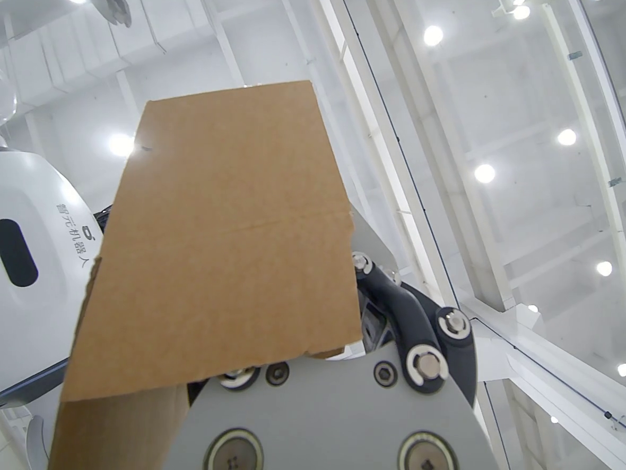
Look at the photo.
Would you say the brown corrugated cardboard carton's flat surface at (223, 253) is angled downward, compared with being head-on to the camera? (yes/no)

No

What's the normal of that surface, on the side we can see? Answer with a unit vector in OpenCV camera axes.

(0.02, -0.41, -0.91)

